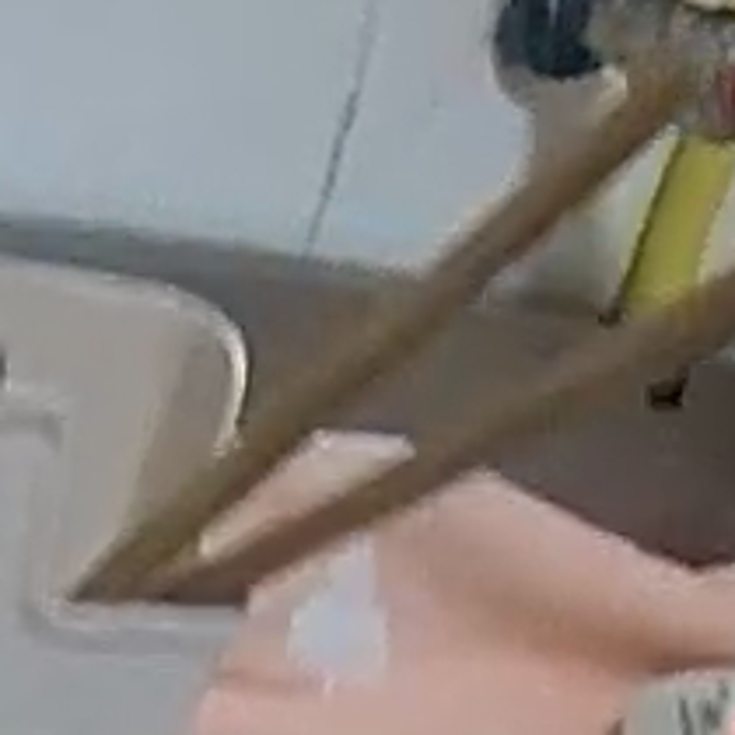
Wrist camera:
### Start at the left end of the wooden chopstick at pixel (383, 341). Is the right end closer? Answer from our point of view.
Yes.

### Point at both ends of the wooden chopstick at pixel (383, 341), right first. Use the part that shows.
(679, 79) and (84, 606)

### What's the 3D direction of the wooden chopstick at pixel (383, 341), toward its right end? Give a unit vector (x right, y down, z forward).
[0.69, -0.61, -0.40]

